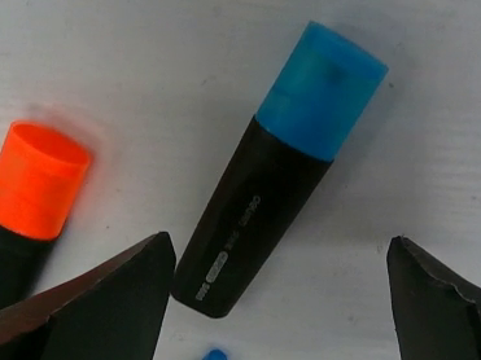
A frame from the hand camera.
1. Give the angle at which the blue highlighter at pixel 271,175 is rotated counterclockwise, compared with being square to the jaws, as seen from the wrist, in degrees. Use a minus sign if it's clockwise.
-32
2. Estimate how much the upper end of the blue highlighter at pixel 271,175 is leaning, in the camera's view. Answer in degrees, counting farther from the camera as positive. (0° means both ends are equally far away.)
-26
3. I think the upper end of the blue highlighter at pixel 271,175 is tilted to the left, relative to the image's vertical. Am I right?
No
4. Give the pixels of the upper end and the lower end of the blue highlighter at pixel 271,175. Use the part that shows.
352,42 and 191,308
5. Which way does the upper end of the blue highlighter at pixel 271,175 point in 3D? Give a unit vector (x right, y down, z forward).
(0.45, -0.78, -0.44)
